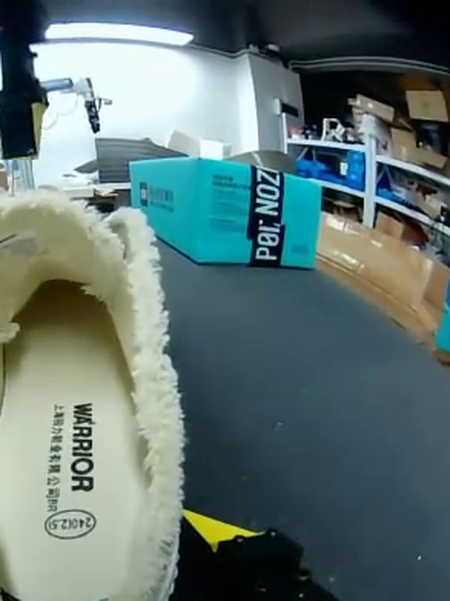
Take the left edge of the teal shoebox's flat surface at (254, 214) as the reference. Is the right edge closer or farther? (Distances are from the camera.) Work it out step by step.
Normal (right, down, forward): (0.46, 0.40, -0.79)
Result: Farther.
